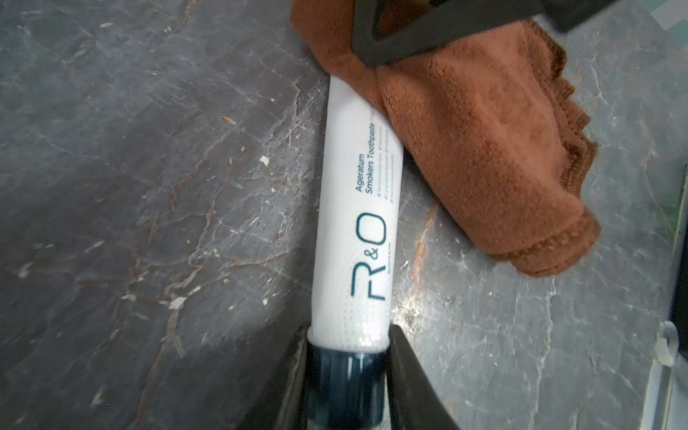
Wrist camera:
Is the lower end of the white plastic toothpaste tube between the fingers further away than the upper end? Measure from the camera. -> nope
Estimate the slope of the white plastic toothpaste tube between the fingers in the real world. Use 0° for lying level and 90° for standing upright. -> 5 degrees
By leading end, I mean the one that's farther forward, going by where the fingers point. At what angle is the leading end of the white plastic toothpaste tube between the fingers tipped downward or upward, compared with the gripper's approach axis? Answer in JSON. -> {"direction": "up", "degrees": 40}
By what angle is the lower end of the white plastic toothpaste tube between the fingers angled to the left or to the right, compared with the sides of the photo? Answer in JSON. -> {"direction": "left", "degrees": 2}
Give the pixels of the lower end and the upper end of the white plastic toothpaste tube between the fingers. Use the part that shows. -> (348, 428) and (362, 77)
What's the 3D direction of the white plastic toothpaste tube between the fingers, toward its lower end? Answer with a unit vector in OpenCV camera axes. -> (-0.06, 0.93, -0.37)
